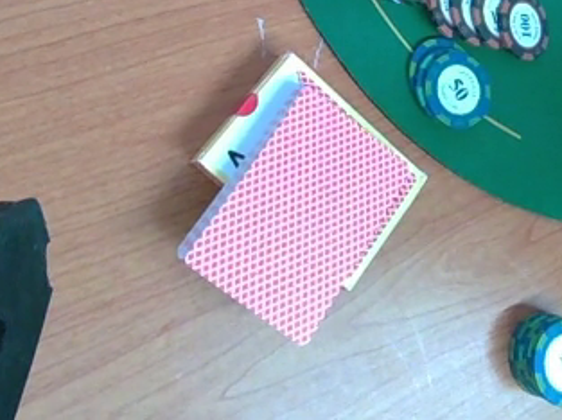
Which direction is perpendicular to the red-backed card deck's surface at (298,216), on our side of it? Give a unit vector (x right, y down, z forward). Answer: (0.32, 0.07, -0.95)
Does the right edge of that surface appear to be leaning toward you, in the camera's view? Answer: no
